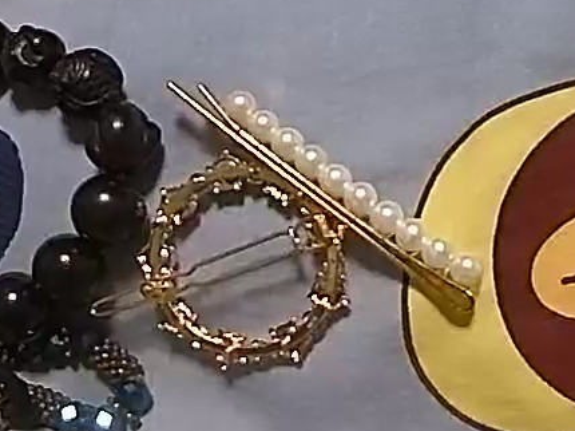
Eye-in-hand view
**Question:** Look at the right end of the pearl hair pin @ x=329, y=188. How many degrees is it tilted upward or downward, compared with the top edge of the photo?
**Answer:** 37 degrees down

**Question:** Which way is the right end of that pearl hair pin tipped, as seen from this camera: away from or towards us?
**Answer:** towards

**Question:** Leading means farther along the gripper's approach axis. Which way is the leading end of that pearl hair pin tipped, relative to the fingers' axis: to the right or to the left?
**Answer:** left

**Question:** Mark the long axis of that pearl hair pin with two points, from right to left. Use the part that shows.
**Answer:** x=484, y=297 and x=179, y=71

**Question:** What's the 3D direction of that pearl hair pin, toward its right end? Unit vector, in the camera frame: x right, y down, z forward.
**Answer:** (0.77, 0.61, -0.20)

